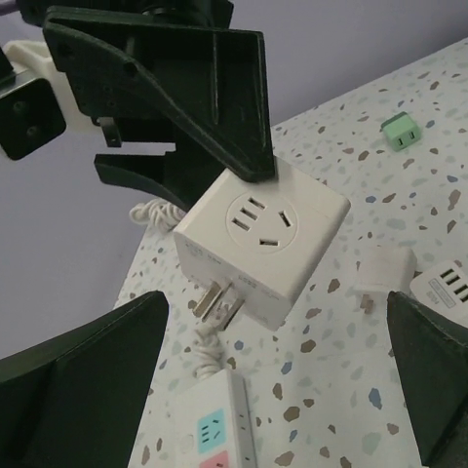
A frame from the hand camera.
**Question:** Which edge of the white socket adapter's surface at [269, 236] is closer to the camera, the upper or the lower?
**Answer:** lower

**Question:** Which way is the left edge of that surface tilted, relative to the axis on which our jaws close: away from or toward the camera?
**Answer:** toward

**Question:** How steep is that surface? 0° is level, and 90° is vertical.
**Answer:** 43°

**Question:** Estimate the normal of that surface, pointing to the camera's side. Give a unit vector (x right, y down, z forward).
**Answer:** (0.03, -0.41, -0.91)

